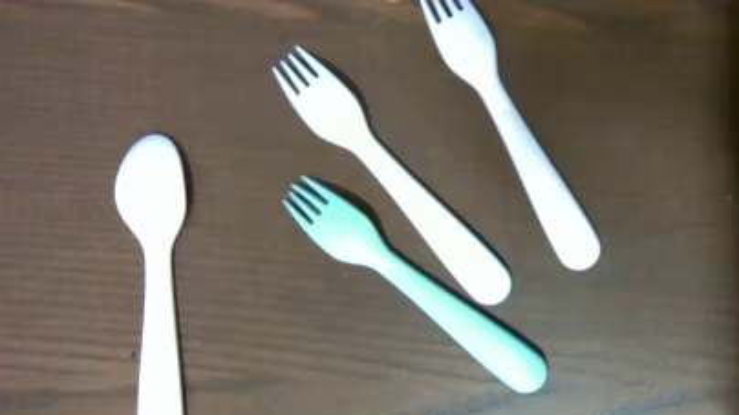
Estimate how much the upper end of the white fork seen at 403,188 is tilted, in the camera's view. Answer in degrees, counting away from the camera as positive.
17
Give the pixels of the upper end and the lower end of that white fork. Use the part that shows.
283,57 and 504,298
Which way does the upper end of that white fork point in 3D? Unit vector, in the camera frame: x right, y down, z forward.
(-0.64, -0.72, 0.28)
